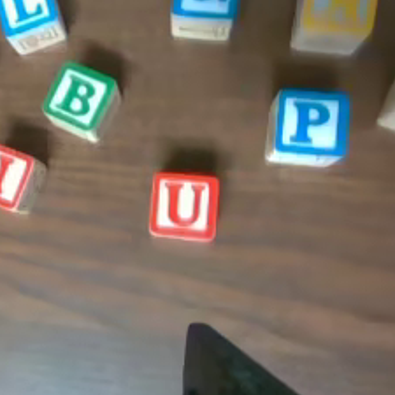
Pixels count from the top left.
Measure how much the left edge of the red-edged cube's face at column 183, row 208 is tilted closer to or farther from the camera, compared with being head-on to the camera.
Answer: 0°
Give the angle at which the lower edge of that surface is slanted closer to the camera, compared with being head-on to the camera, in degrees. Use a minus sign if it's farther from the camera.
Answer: 4
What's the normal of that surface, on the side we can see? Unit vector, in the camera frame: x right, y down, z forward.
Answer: [0.02, -0.08, -1.00]
